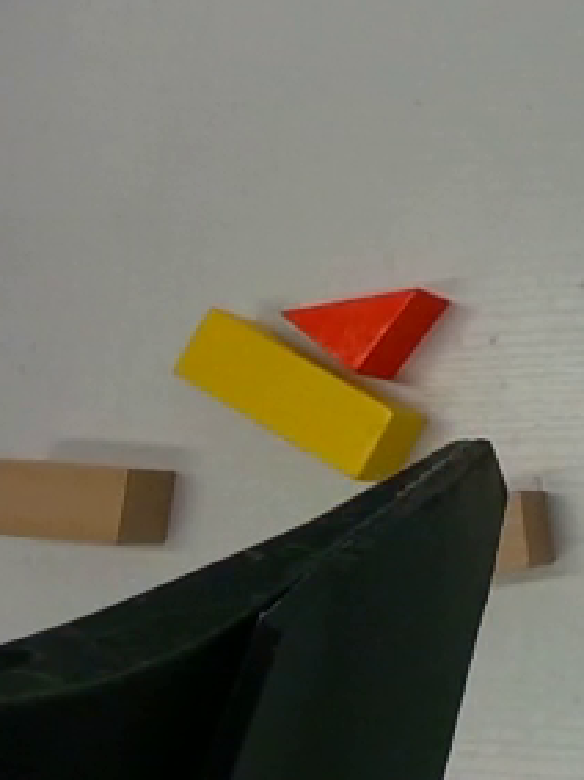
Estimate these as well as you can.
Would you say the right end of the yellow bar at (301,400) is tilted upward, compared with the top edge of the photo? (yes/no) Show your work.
Ends: right (405,461); left (191,336)
Result: No.
